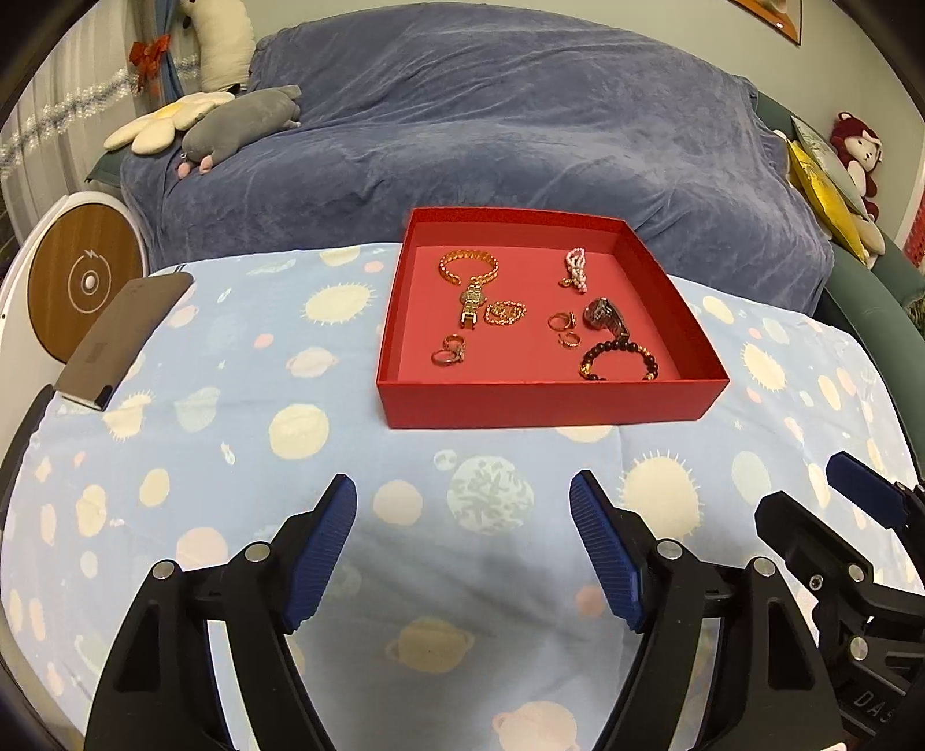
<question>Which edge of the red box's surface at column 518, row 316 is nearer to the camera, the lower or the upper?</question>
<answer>lower</answer>
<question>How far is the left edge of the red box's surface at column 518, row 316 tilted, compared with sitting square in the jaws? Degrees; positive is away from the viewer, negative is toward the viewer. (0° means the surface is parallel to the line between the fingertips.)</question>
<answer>0</answer>
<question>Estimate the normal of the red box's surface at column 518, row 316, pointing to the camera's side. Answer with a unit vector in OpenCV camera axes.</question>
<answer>x=0.02, y=-0.63, z=-0.78</answer>
